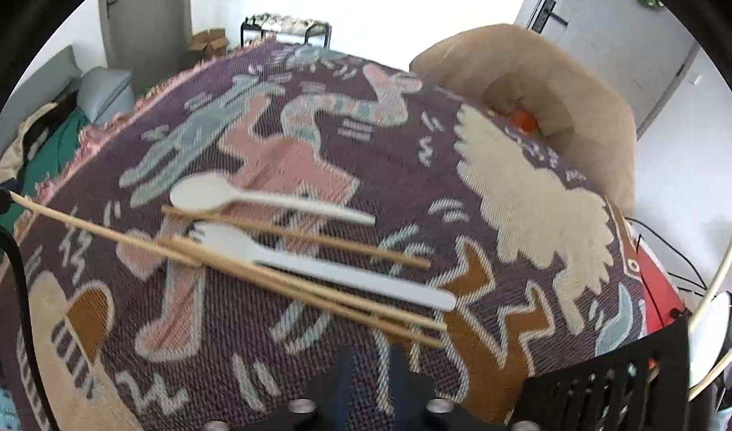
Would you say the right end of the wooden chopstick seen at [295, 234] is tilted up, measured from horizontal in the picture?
No.
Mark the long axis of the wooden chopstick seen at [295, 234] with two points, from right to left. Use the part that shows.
[430, 265] and [161, 208]
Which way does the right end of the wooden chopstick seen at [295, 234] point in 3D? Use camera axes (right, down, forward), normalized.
(0.97, 0.24, 0.05)
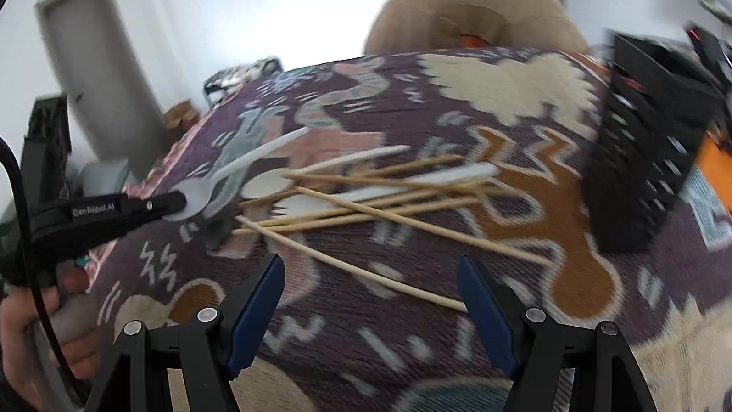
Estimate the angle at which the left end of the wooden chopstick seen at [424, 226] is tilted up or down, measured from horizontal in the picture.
16 degrees up.
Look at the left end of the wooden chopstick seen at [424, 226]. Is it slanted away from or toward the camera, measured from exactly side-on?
Away.
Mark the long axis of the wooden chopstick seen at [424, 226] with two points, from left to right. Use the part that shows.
[295, 187] and [553, 261]
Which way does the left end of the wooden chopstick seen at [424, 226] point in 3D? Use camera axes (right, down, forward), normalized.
(-0.87, -0.26, 0.43)
